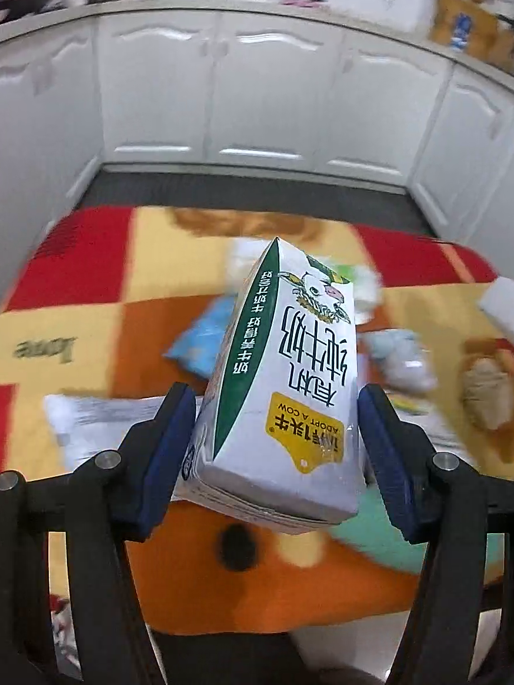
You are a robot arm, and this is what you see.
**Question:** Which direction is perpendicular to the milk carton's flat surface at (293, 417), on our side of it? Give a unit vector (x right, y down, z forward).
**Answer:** x=0.39, y=-0.52, z=-0.76

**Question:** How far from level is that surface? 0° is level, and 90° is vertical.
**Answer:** 17°.

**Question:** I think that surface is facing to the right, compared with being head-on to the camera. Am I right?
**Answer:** Yes.

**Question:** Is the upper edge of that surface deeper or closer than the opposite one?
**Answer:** Deeper.

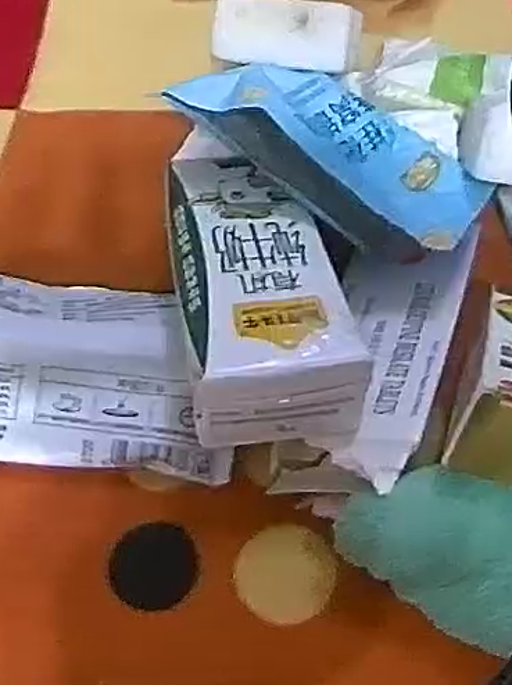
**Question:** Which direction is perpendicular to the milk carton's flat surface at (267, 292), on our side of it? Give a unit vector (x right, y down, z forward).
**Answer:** x=0.05, y=-0.69, z=-0.73

